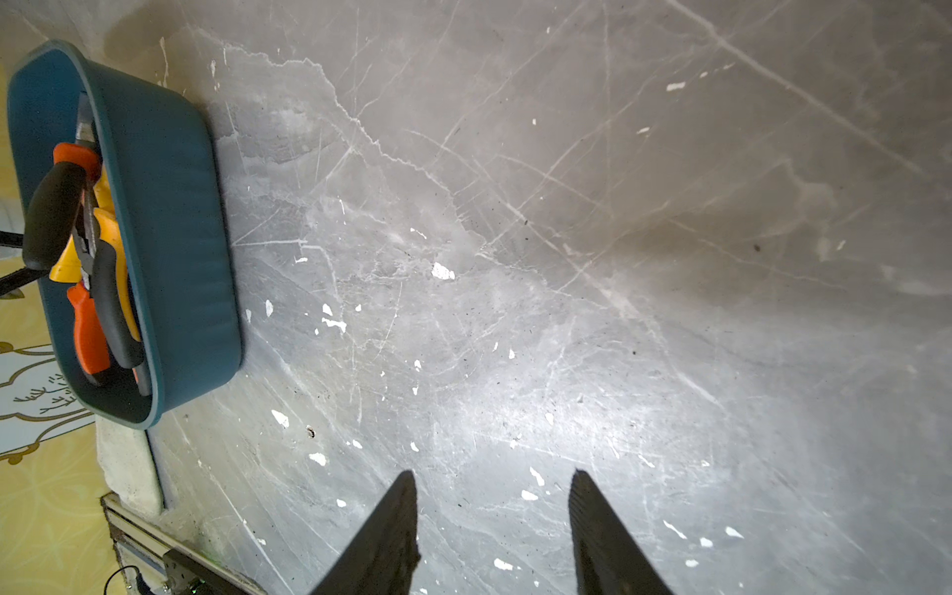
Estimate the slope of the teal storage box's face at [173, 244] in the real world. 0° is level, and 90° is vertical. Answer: 80°.
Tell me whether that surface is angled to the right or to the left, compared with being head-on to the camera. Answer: Right.
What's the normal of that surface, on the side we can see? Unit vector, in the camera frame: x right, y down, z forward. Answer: x=0.95, y=-0.05, z=-0.30
